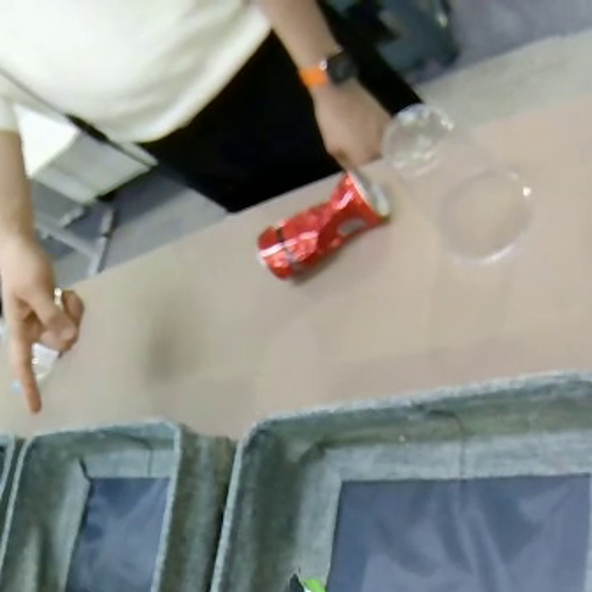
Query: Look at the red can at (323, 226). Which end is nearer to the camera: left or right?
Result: The right end.
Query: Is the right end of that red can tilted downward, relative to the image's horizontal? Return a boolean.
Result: False
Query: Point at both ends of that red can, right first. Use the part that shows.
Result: (381, 188) and (264, 266)
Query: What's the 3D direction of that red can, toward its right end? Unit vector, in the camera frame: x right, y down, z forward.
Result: (0.79, -0.49, -0.38)
